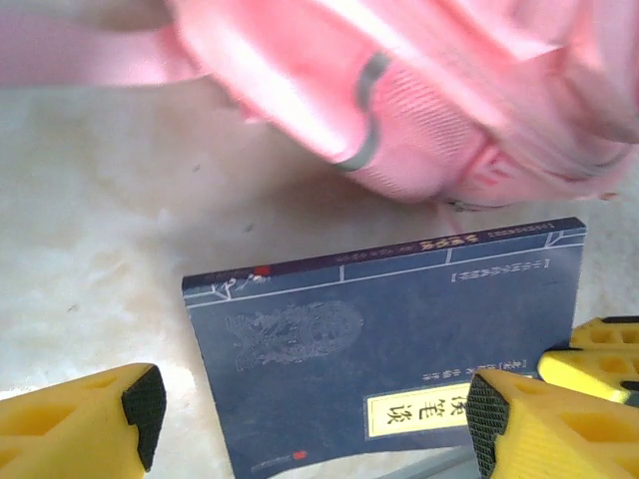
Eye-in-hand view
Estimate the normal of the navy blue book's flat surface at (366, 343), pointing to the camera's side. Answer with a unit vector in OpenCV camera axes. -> [0.16, 0.41, -0.90]
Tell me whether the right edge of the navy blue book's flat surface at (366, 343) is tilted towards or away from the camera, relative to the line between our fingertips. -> away
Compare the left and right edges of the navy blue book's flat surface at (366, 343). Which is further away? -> right
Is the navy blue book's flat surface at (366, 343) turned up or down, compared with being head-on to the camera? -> down
